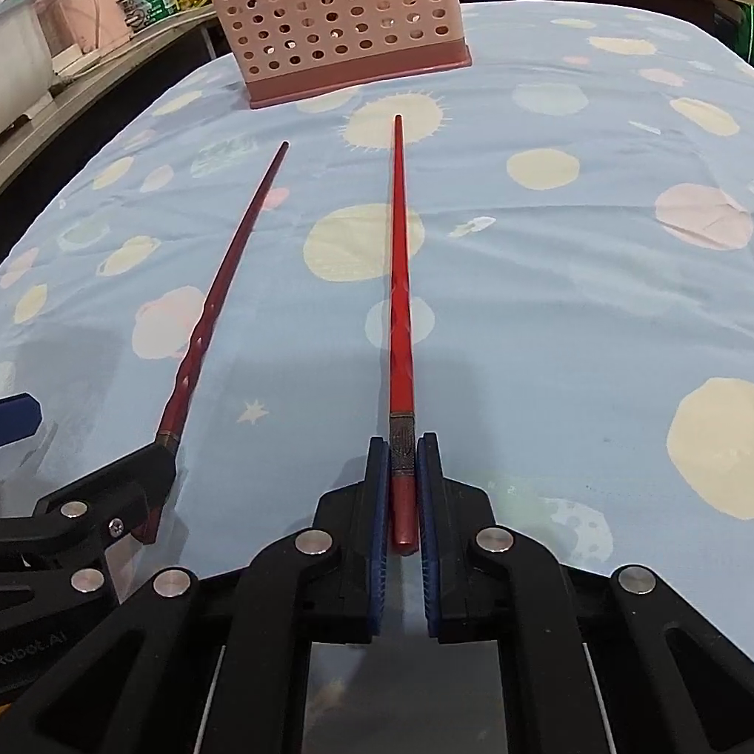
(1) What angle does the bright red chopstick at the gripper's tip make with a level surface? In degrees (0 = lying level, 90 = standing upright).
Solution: 2 degrees
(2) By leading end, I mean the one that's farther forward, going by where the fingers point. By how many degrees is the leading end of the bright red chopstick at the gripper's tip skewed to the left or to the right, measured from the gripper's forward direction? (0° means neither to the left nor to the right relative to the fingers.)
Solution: to the left by 1 degree
